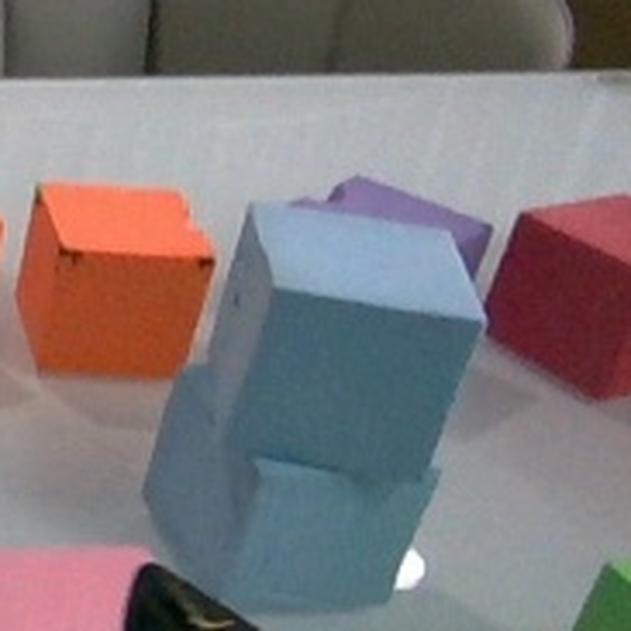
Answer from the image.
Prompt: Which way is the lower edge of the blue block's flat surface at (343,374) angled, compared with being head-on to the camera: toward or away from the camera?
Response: Away

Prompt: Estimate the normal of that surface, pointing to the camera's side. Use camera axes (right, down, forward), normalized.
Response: x=0.10, y=0.50, z=-0.86

